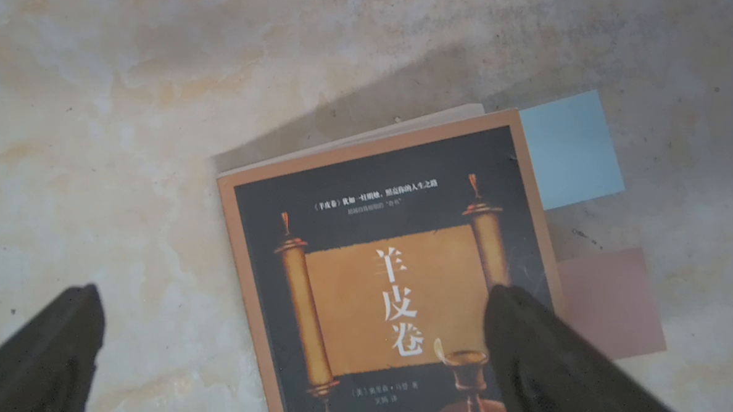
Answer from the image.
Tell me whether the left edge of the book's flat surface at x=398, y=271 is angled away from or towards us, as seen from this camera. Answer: towards
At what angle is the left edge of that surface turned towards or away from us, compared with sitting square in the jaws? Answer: 5 deg away
